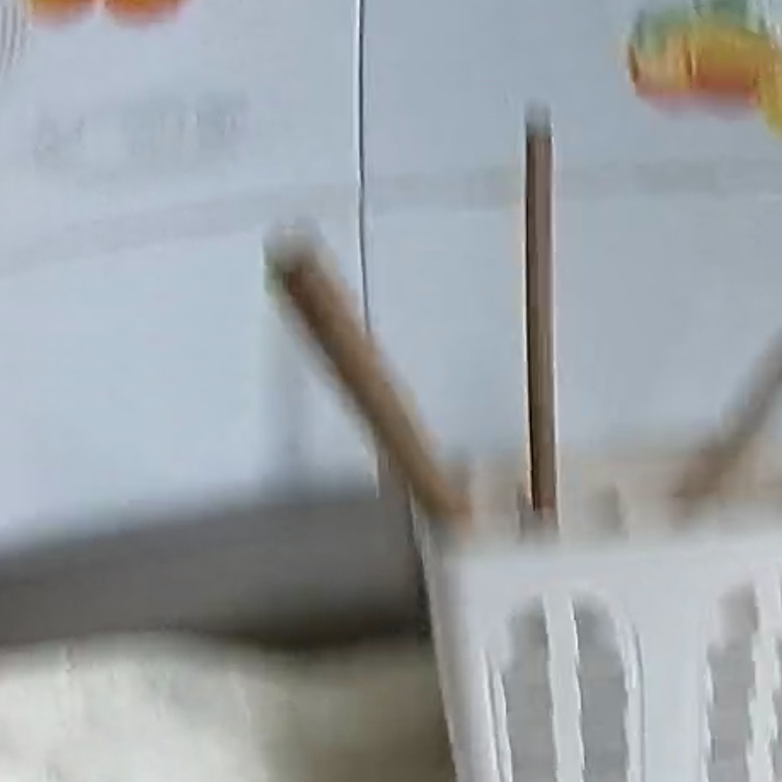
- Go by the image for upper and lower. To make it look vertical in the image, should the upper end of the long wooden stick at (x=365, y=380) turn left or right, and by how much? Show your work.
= Ends: upper (x=277, y=232); lower (x=457, y=527)
Result: Turn it 31 degrees right
